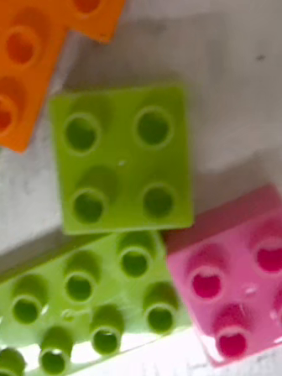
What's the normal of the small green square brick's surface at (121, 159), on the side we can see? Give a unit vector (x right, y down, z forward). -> x=0.01, y=0.22, z=-0.98
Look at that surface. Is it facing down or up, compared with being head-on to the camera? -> down
